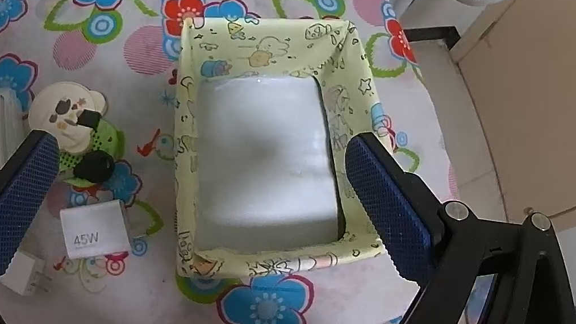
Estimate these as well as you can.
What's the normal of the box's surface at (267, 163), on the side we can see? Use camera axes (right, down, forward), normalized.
x=0.24, y=-0.24, z=-0.94
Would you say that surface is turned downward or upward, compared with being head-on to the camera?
Upward
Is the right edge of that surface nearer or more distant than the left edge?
More distant
